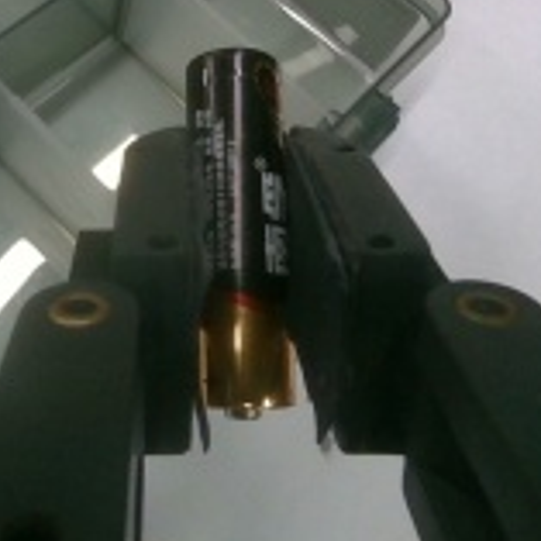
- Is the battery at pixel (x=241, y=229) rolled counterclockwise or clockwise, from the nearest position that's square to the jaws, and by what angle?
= Counterclockwise by 1 degree.
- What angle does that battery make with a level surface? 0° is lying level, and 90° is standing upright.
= 4 degrees.
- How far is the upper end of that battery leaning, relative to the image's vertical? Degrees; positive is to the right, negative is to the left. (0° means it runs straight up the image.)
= -3
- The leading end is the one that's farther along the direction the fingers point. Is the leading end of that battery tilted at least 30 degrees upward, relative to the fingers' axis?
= Yes.
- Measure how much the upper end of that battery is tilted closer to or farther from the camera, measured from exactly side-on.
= Farther from the camera by 13 degrees.
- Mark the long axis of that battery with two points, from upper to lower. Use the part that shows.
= (x=231, y=49) and (x=250, y=418)
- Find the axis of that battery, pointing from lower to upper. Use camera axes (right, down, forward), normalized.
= (-0.05, -0.98, 0.17)
